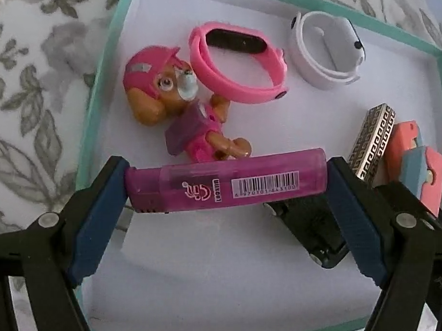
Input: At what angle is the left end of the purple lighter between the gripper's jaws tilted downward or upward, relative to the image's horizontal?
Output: 7° down
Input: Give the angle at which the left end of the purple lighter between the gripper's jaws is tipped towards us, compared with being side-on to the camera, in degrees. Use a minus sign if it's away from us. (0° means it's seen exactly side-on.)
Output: 0
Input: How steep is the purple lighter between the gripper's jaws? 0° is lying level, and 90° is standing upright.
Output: 16°
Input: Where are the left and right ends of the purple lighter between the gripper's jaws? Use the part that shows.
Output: (125, 192) and (327, 166)
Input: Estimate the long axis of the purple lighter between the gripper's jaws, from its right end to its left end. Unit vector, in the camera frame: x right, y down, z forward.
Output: x=-0.99, y=0.13, z=0.01
